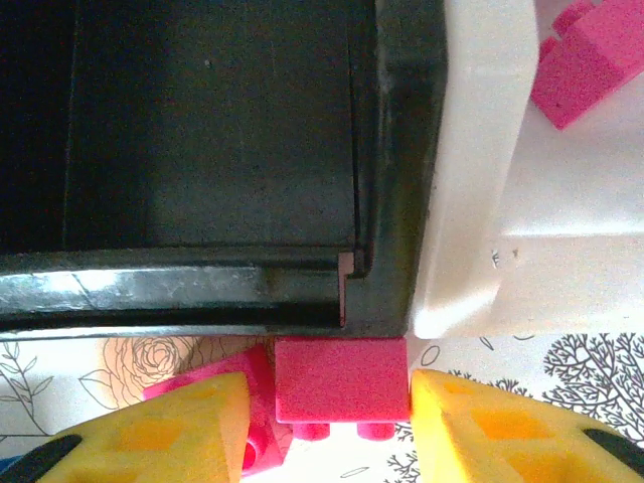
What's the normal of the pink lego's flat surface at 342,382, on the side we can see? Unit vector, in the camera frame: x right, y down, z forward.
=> (-0.08, -0.08, -0.99)
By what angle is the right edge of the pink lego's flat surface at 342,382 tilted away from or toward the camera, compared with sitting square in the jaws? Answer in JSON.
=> {"direction": "toward", "degrees": 4}
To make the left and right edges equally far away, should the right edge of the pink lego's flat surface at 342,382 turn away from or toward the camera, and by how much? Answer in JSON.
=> {"turn": "away", "degrees": 2}
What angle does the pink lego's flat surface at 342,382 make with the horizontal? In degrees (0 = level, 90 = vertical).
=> 1°
